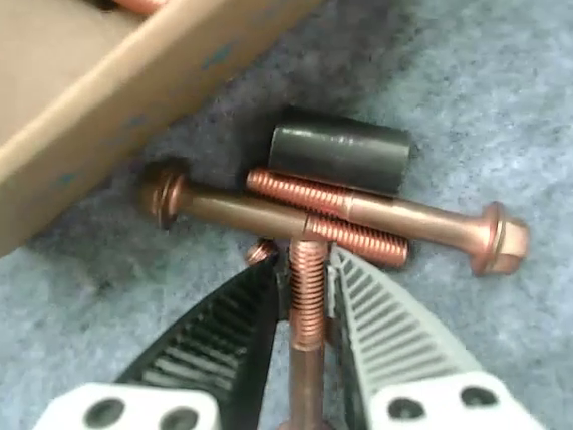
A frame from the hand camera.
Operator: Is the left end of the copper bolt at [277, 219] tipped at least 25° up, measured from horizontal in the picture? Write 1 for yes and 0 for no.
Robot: 0
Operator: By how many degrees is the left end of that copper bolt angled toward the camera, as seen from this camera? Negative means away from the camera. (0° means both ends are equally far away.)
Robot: -2
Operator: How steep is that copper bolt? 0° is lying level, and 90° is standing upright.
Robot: 5°
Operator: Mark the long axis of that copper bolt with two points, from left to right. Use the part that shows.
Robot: [140, 187] and [408, 250]
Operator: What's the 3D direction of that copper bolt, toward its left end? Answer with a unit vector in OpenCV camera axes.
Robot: [-0.97, -0.23, 0.01]
